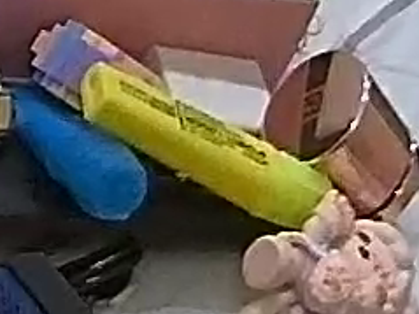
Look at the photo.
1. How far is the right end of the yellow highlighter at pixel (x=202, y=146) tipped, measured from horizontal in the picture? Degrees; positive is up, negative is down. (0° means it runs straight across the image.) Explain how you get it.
Ends: right (x=322, y=208); left (x=79, y=85)
Result: -27
